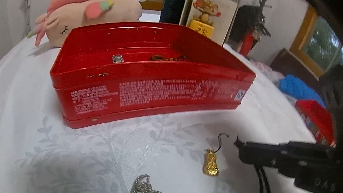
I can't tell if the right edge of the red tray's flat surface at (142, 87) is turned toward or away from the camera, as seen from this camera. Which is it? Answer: Away
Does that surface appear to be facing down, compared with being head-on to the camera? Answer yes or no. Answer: Yes
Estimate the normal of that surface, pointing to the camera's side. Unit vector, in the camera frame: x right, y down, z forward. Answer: (0.38, 0.60, -0.71)
